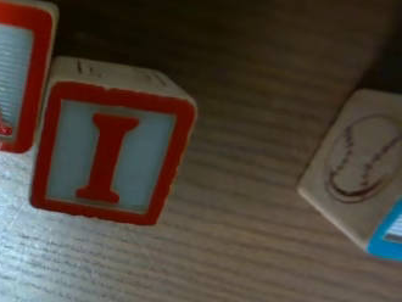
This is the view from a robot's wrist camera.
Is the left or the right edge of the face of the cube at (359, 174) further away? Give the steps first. Normal (right, down, forward): [-0.90, -0.23, -0.36]
Result: left
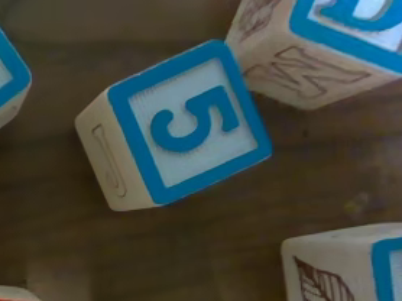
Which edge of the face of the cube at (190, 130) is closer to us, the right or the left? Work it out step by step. Normal (right, down, forward): [0.44, -0.15, -0.89]
Result: left
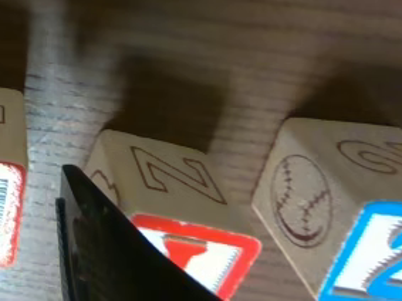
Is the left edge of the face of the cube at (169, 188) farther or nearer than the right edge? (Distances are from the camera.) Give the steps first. Normal (right, down, forward): [0.40, -0.80, -0.45]
Result: nearer
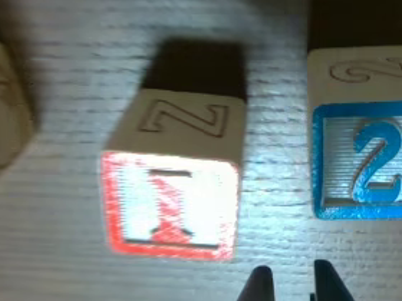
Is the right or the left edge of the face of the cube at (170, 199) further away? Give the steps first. Normal (right, down, forward): [-0.14, 0.53, -0.84]
Result: left
